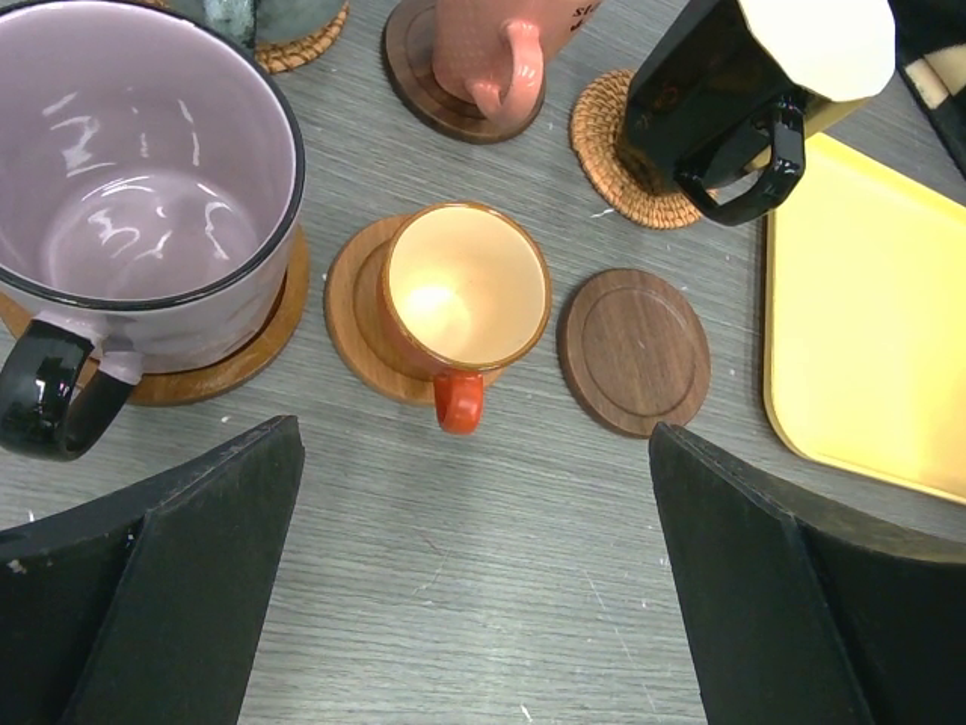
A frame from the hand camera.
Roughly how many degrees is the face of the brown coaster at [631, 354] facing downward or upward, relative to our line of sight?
up by 17°
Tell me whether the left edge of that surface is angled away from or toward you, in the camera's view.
toward
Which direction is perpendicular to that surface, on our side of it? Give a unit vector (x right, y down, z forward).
x=0.36, y=-0.24, z=-0.90
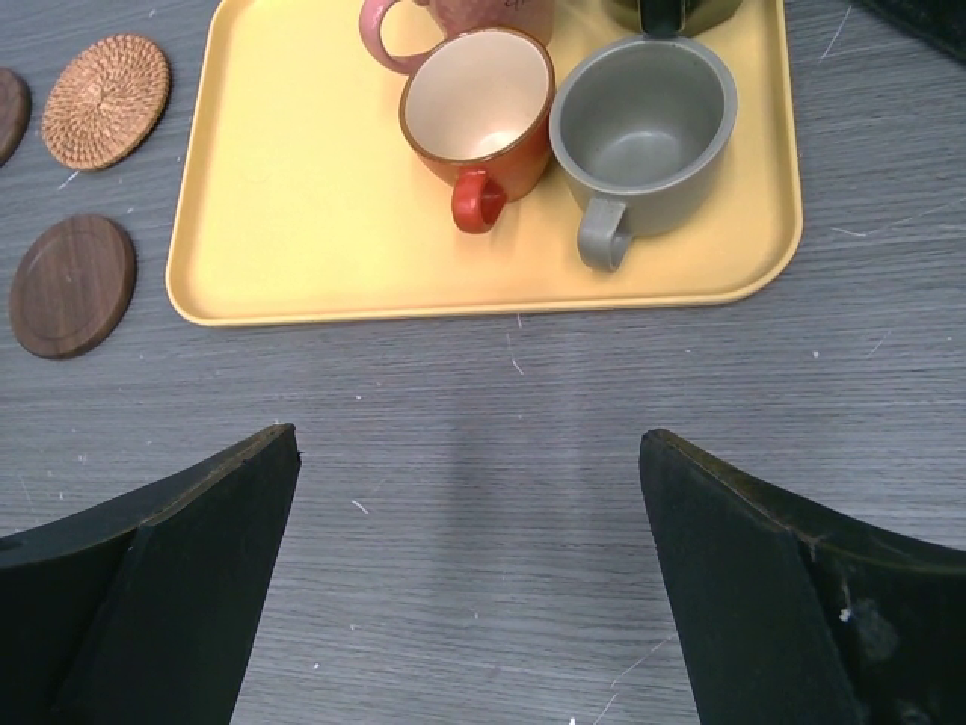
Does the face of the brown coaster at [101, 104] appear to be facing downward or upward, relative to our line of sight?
up
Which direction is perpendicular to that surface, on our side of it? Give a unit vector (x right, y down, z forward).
x=-0.28, y=-0.24, z=-0.93
